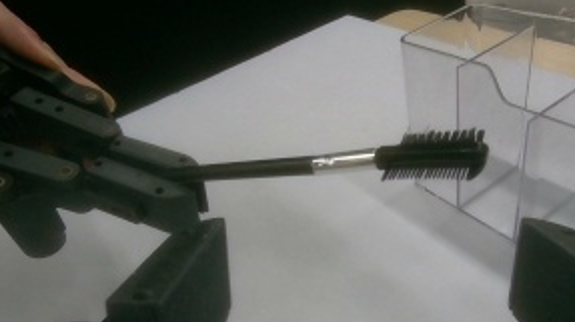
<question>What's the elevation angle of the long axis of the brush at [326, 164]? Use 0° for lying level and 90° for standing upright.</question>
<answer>10 degrees.</answer>
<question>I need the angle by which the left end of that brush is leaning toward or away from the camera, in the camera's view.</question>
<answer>34 degrees away.</answer>
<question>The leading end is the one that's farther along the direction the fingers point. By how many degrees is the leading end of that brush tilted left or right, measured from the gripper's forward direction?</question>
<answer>61 degrees left.</answer>
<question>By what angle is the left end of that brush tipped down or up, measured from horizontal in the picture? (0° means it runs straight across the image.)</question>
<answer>4 degrees down.</answer>
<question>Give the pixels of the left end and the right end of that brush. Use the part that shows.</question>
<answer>[165, 174] and [487, 153]</answer>
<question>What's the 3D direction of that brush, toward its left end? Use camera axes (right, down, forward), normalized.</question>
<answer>x=-0.82, y=0.06, z=0.57</answer>
